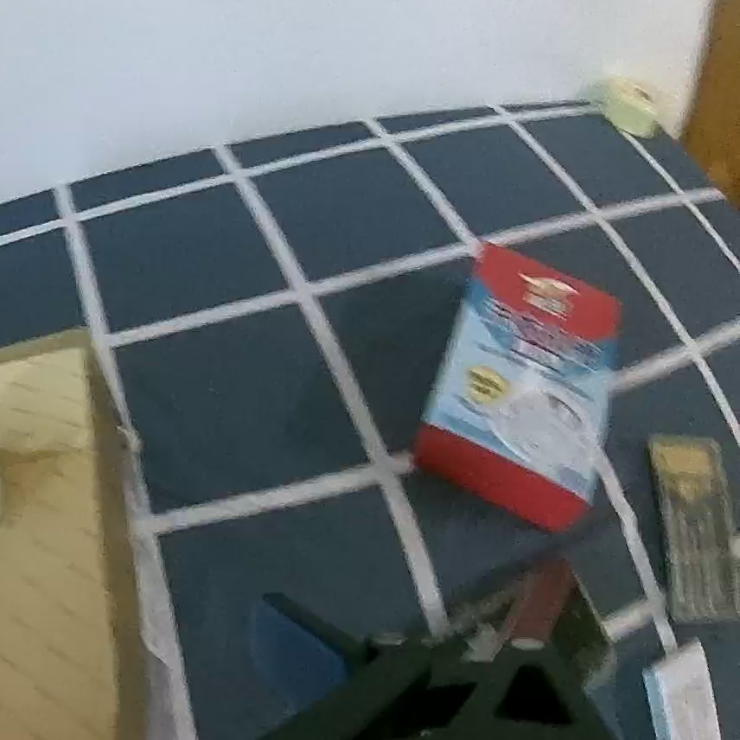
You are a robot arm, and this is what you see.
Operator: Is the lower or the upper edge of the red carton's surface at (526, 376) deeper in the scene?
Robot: Upper.
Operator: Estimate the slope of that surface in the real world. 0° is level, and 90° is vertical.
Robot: 1 degree.
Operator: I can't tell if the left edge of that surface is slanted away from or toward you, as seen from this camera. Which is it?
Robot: Toward.
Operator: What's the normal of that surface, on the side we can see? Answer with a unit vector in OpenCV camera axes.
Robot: [0.12, -0.56, -0.82]
